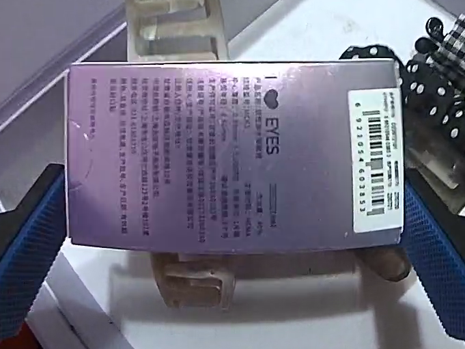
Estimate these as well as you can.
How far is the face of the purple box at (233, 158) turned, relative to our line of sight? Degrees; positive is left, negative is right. 0
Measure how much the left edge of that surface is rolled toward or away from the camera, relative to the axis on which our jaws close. 1° away
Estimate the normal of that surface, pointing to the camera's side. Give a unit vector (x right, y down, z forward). (0.01, 0.02, -1.00)
